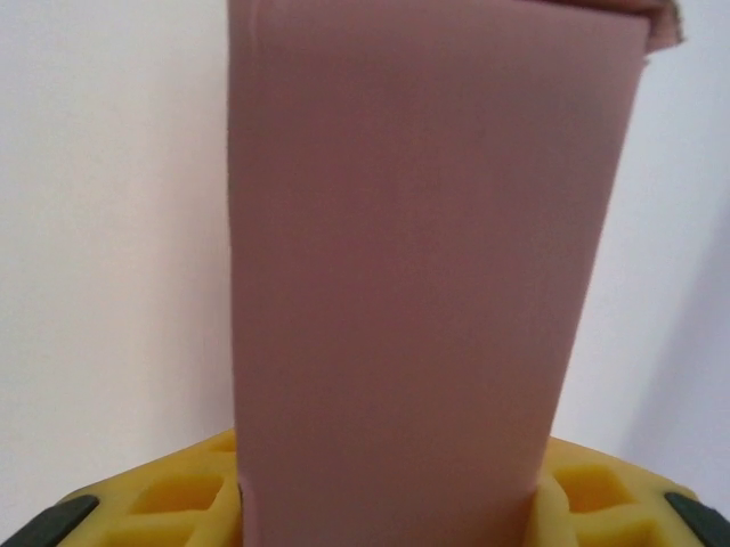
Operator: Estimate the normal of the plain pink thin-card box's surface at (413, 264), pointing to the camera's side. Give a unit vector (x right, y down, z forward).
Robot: (0.08, 0.34, -0.94)
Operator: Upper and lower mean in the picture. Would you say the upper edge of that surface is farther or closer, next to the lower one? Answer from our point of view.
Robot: Closer.
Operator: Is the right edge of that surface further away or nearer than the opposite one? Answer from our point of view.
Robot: Further away.
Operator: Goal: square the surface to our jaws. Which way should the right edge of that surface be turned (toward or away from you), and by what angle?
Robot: Turn it toward me by 5 degrees.
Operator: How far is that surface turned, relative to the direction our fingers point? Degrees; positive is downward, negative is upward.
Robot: -6
